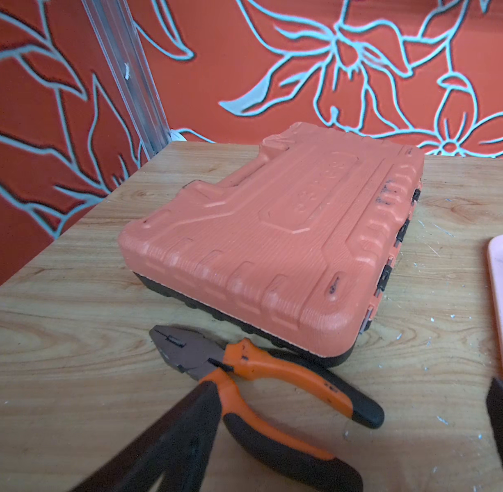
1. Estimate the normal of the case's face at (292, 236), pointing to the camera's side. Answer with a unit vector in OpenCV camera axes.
x=-0.18, y=-0.74, z=-0.65
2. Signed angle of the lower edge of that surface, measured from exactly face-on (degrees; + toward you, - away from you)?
50
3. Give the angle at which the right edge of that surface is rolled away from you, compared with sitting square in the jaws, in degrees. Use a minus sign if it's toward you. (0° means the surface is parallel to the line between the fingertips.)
3
